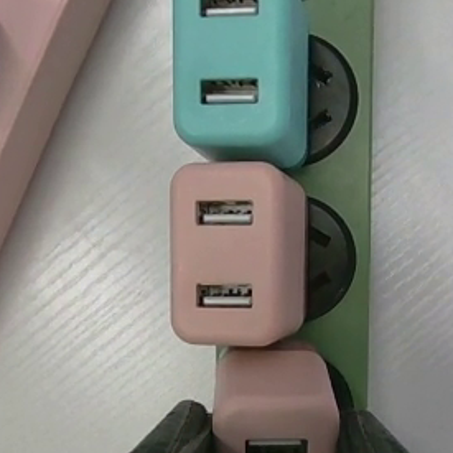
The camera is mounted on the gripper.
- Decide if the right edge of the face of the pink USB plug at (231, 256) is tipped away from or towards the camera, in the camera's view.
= Towards the camera
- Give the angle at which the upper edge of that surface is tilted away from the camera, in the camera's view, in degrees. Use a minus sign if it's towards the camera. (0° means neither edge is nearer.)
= 1
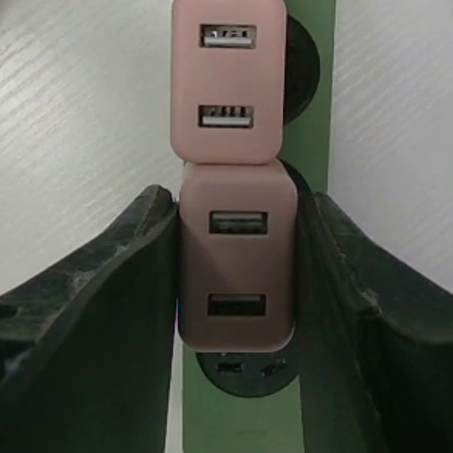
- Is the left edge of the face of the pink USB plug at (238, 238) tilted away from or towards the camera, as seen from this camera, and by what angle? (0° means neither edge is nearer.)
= 1 degree towards the camera
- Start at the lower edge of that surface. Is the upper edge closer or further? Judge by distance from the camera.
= Closer
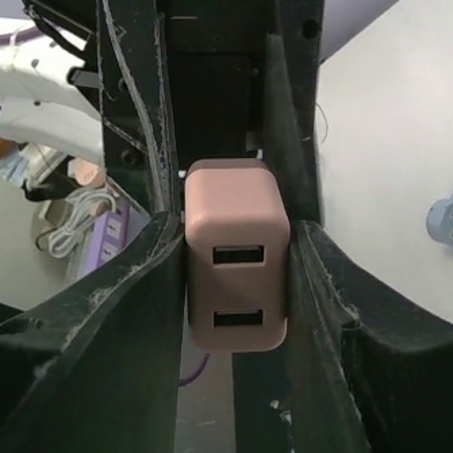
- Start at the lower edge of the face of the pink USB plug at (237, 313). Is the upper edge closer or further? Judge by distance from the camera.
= Closer
